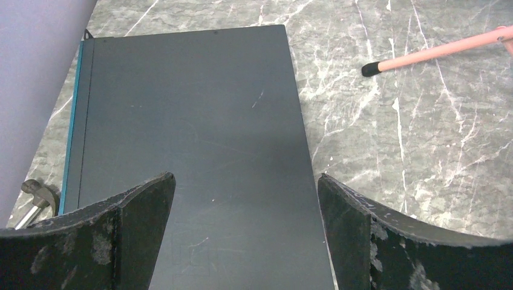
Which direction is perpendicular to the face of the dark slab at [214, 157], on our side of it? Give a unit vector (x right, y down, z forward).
x=0.03, y=-0.32, z=-0.95
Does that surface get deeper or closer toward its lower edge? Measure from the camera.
Closer
